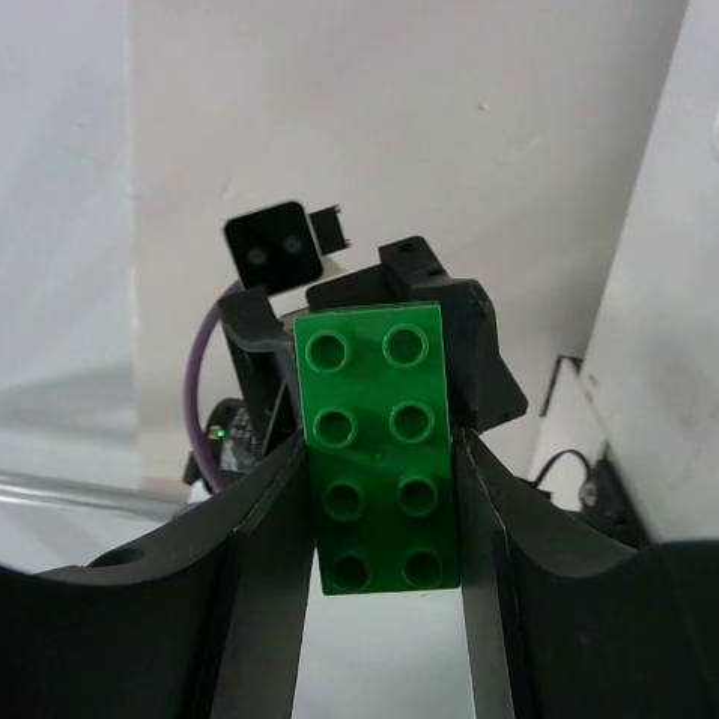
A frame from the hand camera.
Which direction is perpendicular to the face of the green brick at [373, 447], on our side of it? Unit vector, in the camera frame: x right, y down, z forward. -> (-0.08, 0.03, -1.00)
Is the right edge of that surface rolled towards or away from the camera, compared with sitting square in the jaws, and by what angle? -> 0°
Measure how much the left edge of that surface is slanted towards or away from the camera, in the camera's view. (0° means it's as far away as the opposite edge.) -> 3° away from the camera
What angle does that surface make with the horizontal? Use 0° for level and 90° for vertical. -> 88°
